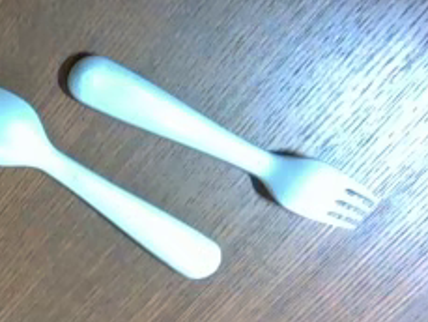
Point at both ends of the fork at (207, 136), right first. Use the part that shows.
(365, 216) and (72, 68)
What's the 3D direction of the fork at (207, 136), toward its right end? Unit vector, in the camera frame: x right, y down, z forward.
[0.78, 0.45, 0.43]
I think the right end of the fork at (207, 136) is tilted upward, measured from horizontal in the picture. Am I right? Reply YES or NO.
NO
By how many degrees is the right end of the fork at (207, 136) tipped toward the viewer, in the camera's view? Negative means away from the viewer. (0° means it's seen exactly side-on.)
-25
